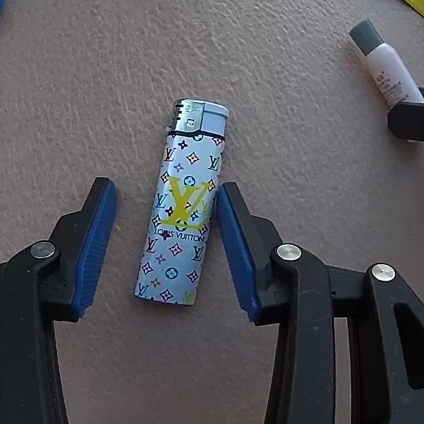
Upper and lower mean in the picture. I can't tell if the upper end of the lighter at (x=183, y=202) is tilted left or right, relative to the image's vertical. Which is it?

right

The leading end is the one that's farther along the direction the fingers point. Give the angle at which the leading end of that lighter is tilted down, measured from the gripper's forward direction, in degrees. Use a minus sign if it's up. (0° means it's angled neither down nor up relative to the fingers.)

-55

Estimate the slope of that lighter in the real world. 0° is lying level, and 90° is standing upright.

2 degrees

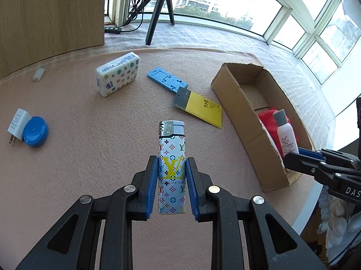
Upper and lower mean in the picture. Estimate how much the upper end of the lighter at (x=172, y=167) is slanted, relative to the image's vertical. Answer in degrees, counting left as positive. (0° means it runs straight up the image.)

-2

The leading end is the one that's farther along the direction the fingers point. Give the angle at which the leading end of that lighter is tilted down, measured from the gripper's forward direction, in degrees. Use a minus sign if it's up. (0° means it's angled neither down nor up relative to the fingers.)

-53

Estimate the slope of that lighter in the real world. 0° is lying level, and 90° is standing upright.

9 degrees

